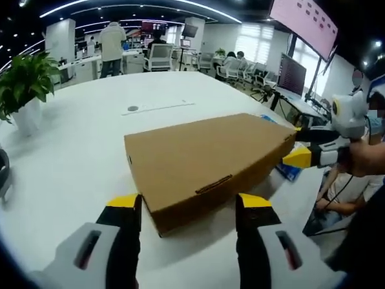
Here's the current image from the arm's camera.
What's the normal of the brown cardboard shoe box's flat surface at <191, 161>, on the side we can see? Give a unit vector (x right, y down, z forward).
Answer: x=0.05, y=-0.87, z=-0.49
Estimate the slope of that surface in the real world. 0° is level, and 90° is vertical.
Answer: 13°.
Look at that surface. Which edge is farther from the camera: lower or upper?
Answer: Upper.
